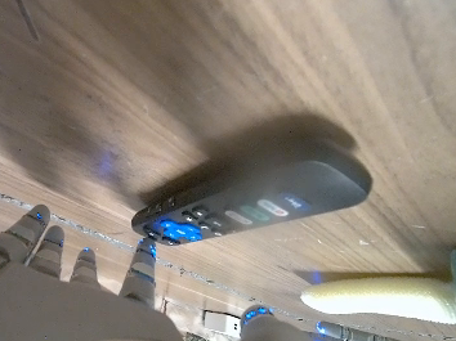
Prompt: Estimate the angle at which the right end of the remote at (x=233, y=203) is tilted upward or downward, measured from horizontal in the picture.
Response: 17° up.

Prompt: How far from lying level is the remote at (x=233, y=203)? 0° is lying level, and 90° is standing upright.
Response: 0°.

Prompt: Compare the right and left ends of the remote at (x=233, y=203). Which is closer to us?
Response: Right.

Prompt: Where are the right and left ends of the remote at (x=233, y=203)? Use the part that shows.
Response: (x=366, y=163) and (x=134, y=233)

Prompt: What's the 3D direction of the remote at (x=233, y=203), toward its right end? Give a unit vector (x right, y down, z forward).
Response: x=0.74, y=-0.30, z=-0.60

